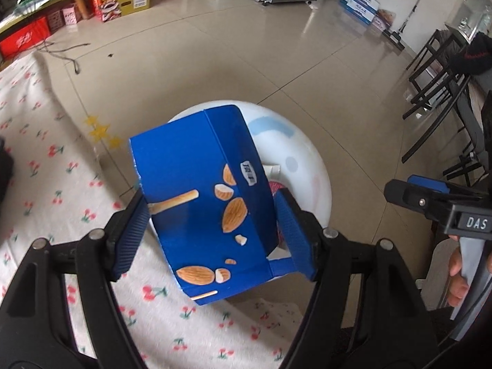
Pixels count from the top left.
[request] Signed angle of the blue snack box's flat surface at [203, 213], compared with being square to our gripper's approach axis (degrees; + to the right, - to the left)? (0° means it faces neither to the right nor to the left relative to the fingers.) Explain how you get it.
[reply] Normal (right, down, forward): x=0.08, y=-0.01, z=-1.00
Fingers: x=-0.16, y=-0.47, z=0.87
Result: -6
